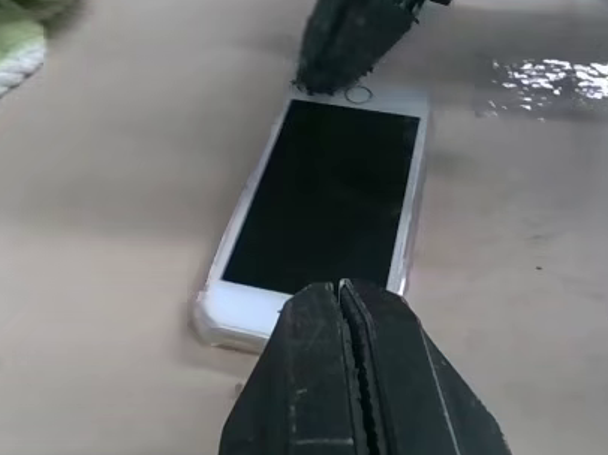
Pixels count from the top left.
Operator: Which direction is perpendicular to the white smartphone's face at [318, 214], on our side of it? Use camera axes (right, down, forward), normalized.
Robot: x=0.00, y=-0.67, z=-0.75
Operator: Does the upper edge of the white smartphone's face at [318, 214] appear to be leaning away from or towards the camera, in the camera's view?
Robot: away from the camera
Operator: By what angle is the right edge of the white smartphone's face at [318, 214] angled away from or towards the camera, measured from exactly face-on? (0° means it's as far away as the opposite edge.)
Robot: 2 deg away from the camera
